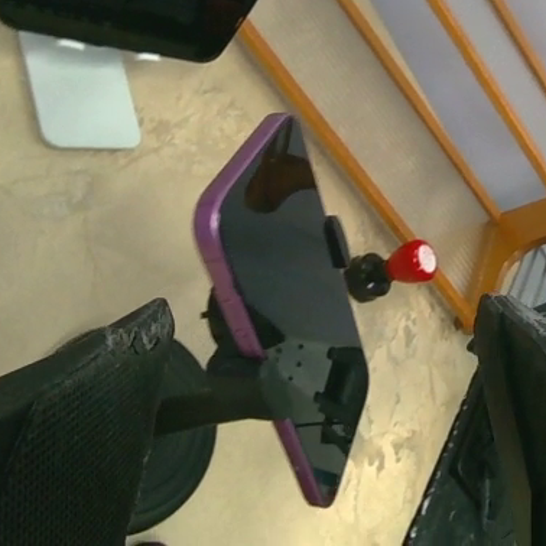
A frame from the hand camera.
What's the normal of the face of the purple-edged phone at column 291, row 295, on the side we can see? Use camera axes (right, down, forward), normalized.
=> x=0.88, y=0.00, z=-0.48
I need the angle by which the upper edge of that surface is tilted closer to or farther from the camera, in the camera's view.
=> 2° closer to the camera
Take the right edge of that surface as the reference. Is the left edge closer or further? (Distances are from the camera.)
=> Closer
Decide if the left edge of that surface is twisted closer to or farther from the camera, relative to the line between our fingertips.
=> Closer to the camera
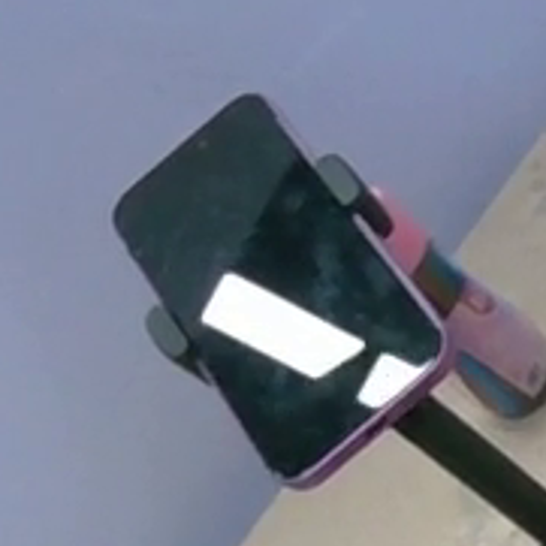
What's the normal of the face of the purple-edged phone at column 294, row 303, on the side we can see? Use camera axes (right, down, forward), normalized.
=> x=-0.54, y=-0.46, z=-0.71
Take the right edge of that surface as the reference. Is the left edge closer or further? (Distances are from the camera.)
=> Further
